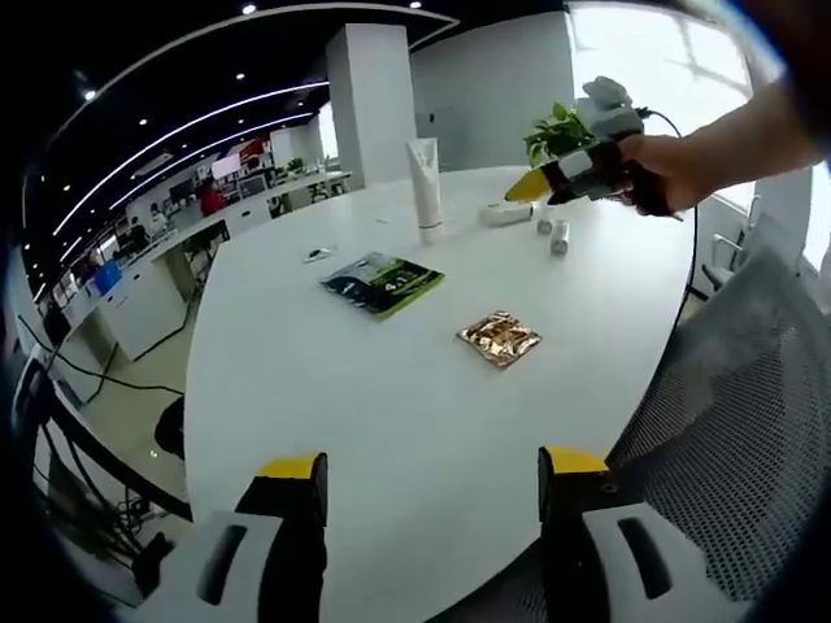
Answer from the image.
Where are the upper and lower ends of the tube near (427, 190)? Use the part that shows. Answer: (421, 137) and (432, 242)
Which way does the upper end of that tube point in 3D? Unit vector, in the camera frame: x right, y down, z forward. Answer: x=-0.13, y=-0.82, z=-0.56
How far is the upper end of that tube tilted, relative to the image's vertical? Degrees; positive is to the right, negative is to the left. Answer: -6
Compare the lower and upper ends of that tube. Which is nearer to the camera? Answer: The upper end.
